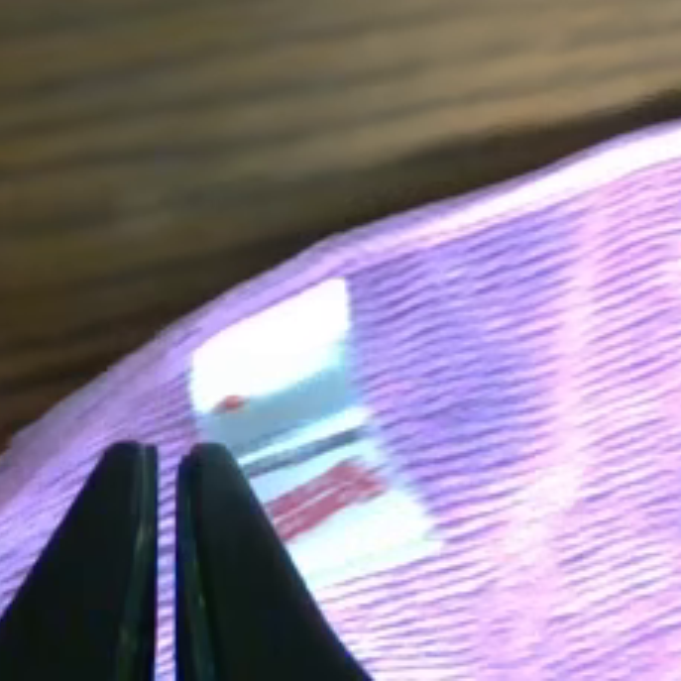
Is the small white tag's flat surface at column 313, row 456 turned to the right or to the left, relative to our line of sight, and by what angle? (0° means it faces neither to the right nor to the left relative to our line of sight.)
25° right
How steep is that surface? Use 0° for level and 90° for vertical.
1°
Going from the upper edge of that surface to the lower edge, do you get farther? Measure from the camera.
Yep
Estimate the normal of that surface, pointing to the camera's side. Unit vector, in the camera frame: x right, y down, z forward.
(0.43, 0.19, -0.88)
